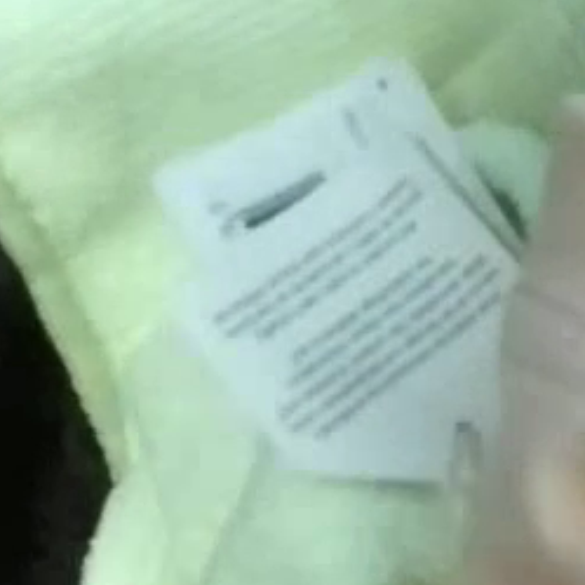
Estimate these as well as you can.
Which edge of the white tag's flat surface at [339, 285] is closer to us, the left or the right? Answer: Right
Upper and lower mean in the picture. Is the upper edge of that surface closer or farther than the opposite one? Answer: Farther
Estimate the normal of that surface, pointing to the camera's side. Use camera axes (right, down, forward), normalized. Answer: [-0.34, -0.40, -0.85]
